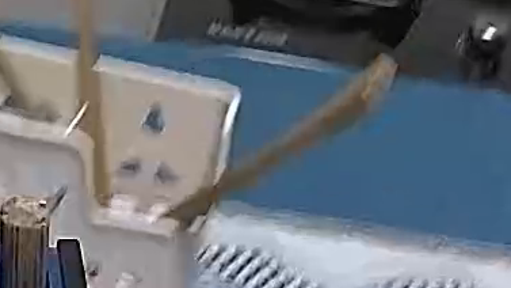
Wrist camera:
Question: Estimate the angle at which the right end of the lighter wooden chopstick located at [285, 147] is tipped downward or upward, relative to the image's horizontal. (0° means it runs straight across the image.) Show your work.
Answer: Ends: right [399, 69]; left [168, 221]
Result: 33 degrees up

